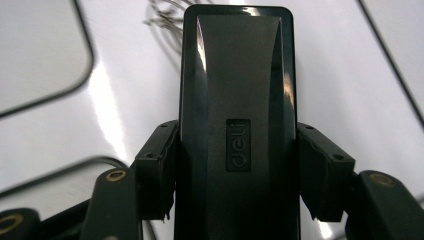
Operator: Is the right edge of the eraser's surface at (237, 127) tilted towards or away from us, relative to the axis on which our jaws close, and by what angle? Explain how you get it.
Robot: Normal (right, down, forward): x=-0.01, y=-0.13, z=-0.99
Line between the fingertips: x=1.00, y=0.01, z=0.01
Result: Towards by 1°
